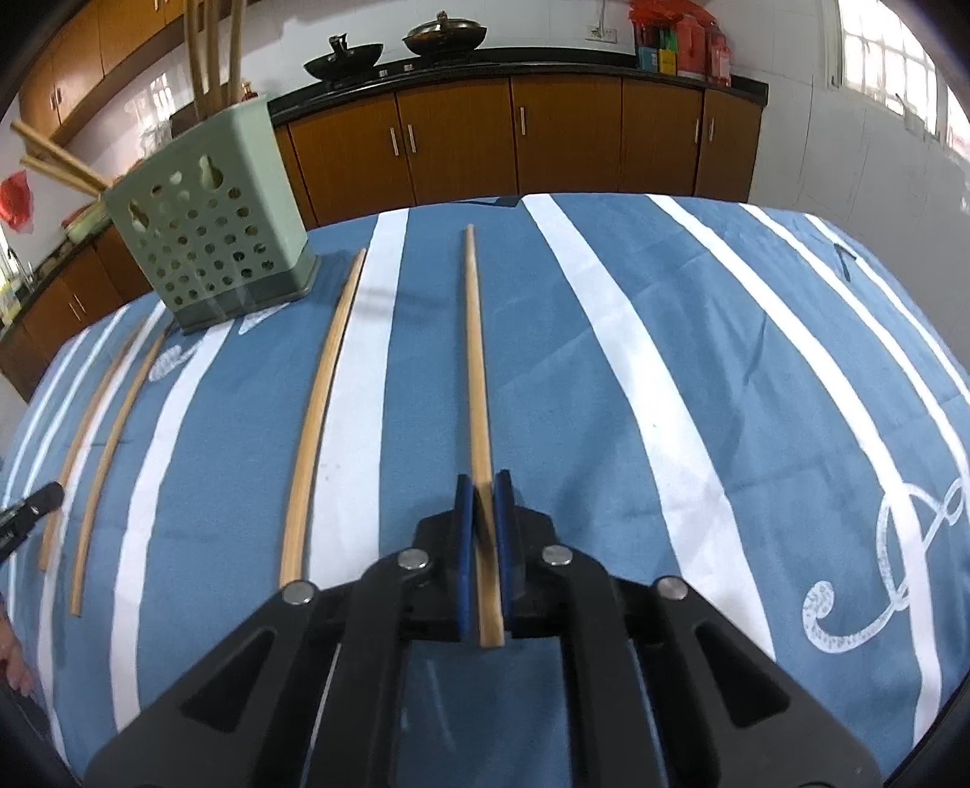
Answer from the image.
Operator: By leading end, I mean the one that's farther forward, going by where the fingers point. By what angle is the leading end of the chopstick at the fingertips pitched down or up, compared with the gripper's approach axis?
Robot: up by 35°
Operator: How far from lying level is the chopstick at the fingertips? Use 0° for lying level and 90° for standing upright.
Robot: 0°
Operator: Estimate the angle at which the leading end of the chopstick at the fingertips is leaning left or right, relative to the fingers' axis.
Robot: left by 4°
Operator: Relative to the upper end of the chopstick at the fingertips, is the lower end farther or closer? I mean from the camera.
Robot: closer
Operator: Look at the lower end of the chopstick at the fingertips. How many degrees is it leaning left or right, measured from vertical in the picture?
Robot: right by 3°
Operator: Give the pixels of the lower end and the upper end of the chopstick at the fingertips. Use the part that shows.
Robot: <492, 647> and <468, 225>
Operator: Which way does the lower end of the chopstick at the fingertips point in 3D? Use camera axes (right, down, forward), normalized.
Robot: [0.06, 0.77, -0.64]
